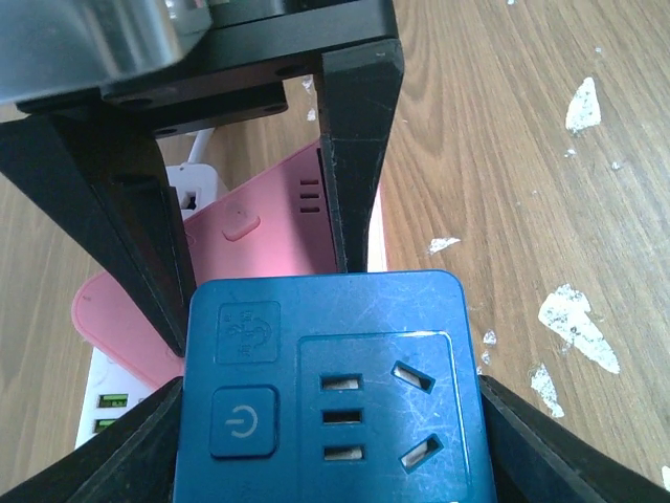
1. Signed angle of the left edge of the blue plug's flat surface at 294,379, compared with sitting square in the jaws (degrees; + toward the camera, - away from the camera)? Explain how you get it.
Normal (right, down, forward): x=-0.01, y=-0.40, z=-0.92
Line between the fingertips: x=1.00, y=-0.01, z=0.00
Result: 0
